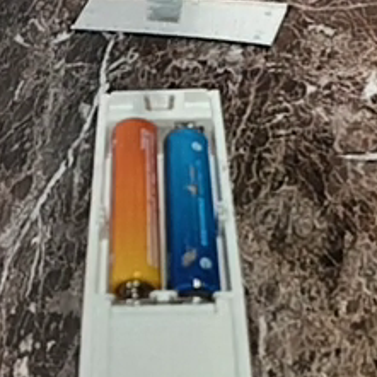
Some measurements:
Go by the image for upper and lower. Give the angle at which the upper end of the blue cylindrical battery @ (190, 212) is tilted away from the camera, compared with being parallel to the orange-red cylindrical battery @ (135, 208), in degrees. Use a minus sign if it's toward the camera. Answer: 0
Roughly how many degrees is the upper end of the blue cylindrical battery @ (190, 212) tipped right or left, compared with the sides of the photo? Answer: 2° left.
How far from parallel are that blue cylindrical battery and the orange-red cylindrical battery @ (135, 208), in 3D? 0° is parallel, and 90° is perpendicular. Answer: 3°.
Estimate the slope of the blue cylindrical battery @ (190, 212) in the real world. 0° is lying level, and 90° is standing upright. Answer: 12°.
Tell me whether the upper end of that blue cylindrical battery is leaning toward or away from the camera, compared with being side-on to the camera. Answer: Away.
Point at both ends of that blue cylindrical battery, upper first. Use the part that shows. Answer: (187, 127) and (192, 296)
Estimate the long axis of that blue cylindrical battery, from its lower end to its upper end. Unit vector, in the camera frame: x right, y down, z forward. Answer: (-0.02, -0.75, 0.66)
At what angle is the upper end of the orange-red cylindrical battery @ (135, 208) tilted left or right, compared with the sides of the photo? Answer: 1° left.
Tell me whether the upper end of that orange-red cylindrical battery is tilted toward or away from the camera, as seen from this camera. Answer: Away.
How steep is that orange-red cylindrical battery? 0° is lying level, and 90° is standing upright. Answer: 11°.
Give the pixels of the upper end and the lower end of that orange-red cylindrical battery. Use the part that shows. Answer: (133, 120) and (137, 297)
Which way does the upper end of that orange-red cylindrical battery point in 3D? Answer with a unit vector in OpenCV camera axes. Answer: (-0.08, -0.75, 0.66)
